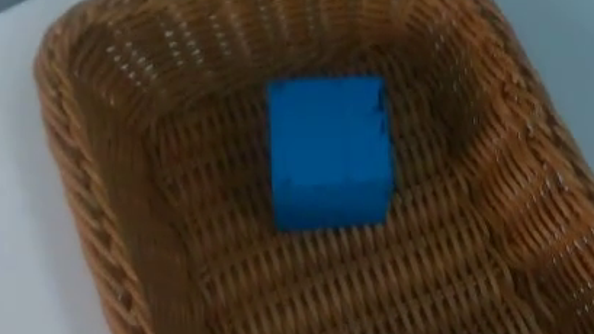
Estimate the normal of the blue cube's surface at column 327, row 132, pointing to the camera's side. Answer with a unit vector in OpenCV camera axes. x=-0.01, y=-0.42, z=-0.91
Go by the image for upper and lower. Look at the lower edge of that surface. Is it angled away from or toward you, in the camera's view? toward
